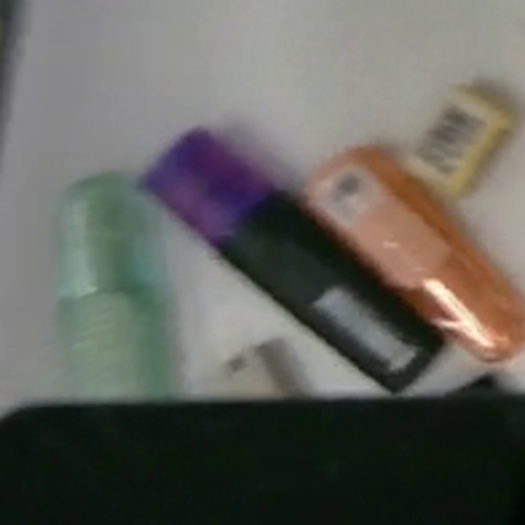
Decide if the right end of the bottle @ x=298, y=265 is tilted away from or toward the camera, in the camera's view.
Toward

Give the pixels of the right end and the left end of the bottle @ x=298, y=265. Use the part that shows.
x=420, y=374 and x=169, y=148

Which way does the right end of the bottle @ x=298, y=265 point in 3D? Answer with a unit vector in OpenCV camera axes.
(0.69, 0.70, -0.18)

